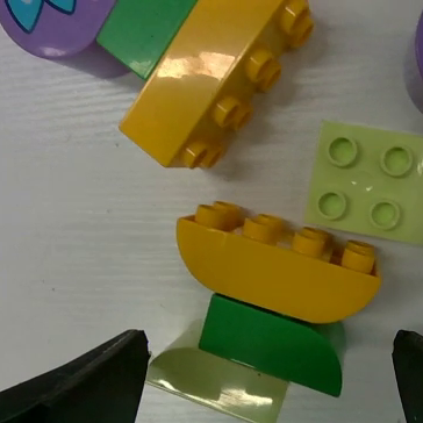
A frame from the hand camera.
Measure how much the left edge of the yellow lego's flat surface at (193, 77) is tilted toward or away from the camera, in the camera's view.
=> 19° away from the camera
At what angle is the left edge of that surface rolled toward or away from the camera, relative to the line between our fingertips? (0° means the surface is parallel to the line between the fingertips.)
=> 9° away from the camera
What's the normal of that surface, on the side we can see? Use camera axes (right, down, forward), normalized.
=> x=-0.30, y=0.10, z=-0.95
